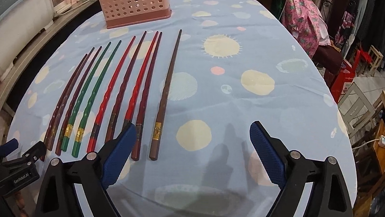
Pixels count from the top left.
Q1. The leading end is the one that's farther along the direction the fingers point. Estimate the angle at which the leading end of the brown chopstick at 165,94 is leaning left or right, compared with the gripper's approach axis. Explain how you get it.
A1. Ends: upper 181,29; lower 152,160
Axis, lower to upper (right, down, forward): [0.06, -0.84, 0.55]
Fingers: [0.01, -0.41, 0.91]
Result: Right by 3°.

